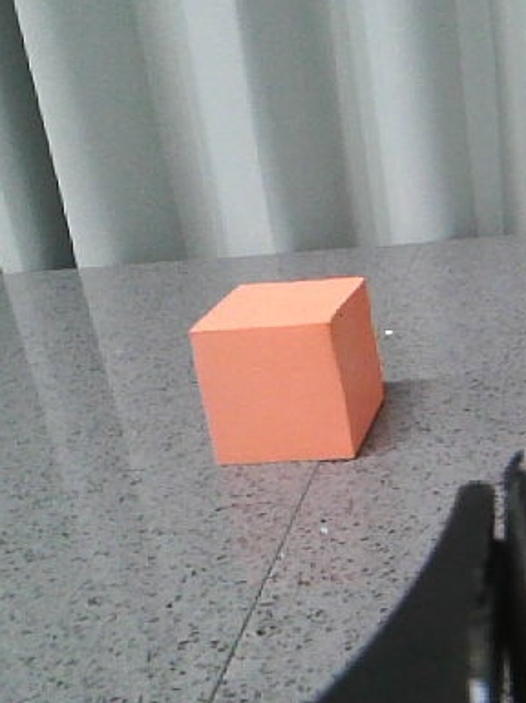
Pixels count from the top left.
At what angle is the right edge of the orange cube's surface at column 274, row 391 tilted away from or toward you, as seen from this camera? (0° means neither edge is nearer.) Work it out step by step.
Normal (right, down, forward): (-0.30, 0.36, -0.88)
Result: toward by 18°

